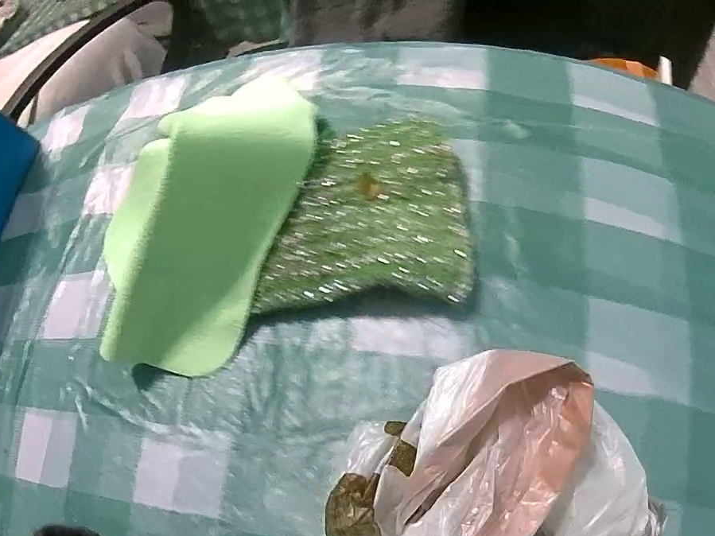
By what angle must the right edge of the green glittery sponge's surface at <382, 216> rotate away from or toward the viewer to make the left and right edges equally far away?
Turn it away from the viewer by 6°
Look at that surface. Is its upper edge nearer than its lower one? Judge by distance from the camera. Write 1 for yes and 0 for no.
0
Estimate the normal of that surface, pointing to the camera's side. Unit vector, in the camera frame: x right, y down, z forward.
x=-0.14, y=-0.43, z=-0.89
